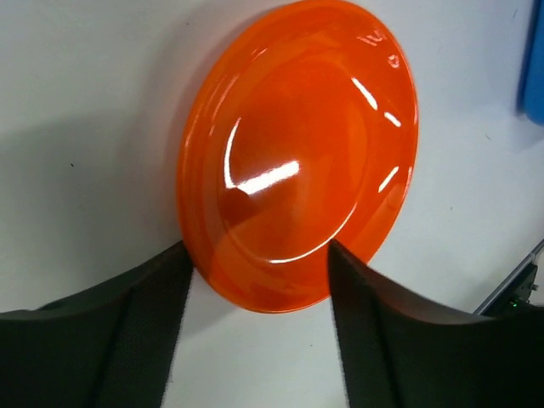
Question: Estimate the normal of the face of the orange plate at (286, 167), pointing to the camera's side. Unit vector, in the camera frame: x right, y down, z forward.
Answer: x=0.56, y=0.29, z=-0.77

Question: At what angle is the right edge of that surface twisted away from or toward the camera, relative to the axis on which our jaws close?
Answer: 35 degrees away from the camera

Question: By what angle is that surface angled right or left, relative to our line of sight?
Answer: 38 degrees right

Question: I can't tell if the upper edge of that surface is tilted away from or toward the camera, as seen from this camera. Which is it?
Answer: toward the camera

